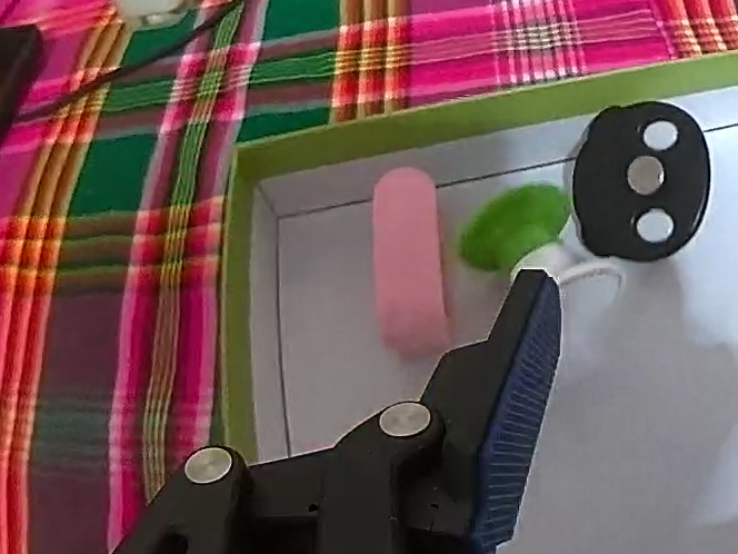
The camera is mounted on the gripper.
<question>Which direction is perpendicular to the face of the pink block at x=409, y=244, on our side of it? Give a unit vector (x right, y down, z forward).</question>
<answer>(-0.24, -0.35, -0.90)</answer>
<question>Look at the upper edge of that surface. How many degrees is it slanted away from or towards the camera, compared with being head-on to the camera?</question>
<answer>Away by 24°.</answer>
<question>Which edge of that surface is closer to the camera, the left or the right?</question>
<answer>Right.</answer>
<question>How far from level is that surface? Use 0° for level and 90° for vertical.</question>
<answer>9°.</answer>
